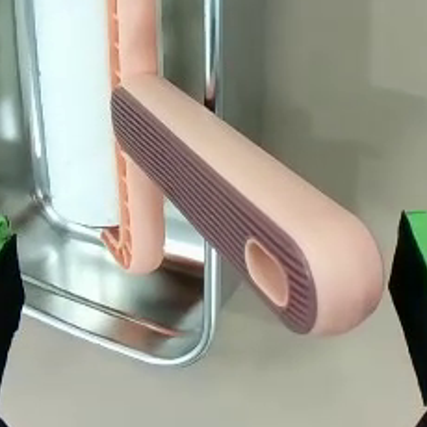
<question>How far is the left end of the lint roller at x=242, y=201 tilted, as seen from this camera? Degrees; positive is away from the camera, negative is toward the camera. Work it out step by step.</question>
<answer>Ends: left x=121, y=82; right x=366, y=317
Axis, right to left (right, down, forward): (-0.45, -0.49, 0.75)
Result: 51</answer>
